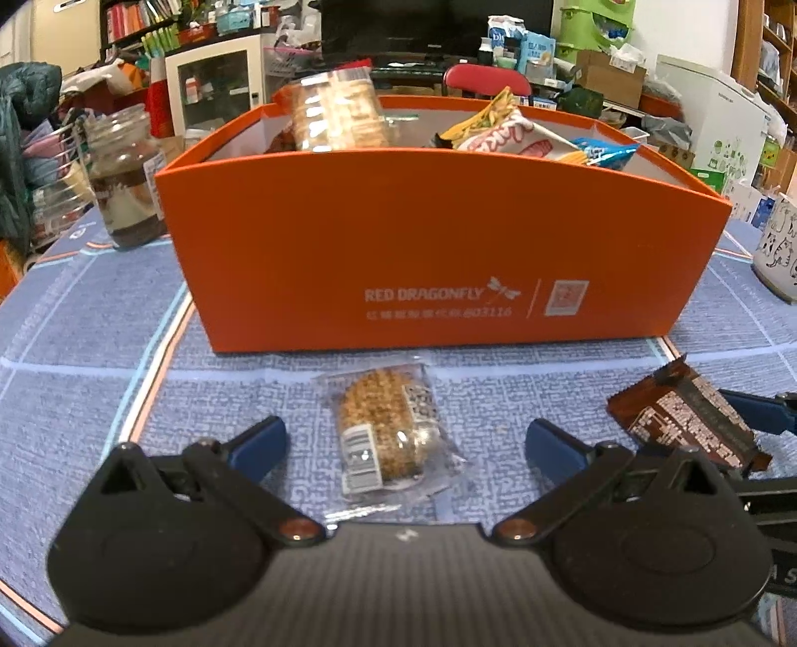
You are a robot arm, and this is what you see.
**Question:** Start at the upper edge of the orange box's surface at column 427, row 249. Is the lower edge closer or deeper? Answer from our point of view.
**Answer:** Deeper.

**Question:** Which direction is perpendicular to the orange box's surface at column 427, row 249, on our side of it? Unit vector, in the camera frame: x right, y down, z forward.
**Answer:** (0.06, 0.68, -0.73)

